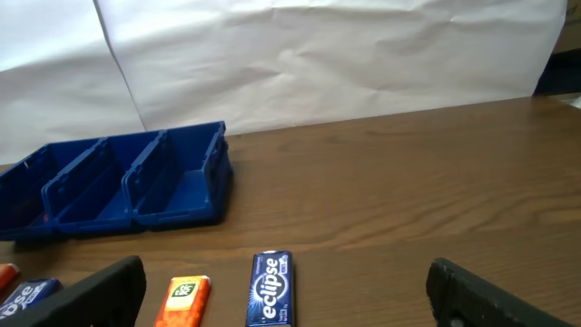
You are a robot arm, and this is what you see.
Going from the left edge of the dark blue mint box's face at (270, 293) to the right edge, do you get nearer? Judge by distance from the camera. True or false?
true

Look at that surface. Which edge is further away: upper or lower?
upper

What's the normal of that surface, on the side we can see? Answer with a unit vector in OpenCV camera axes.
[-0.10, -0.84, -0.54]

